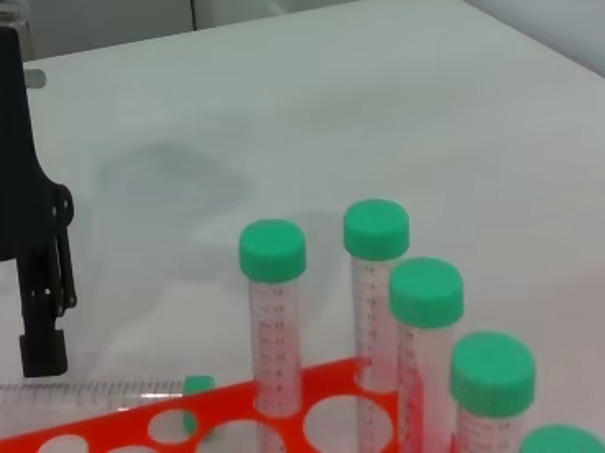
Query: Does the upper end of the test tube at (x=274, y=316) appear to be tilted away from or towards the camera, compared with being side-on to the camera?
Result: towards the camera
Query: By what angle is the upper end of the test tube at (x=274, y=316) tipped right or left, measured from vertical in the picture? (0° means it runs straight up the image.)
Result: 3° left
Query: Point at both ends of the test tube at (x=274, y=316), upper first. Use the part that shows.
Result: (x=268, y=220) and (x=279, y=417)
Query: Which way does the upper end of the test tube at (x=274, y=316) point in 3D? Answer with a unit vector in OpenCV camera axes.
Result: [-0.02, -0.80, -0.60]
